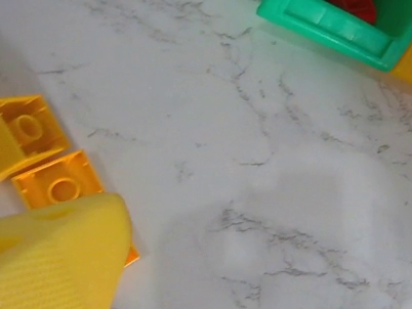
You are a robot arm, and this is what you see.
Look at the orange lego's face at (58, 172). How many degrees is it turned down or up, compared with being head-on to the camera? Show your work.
Normal (right, down, forward): x=0.22, y=-0.15, z=-0.96
Result: 7° up
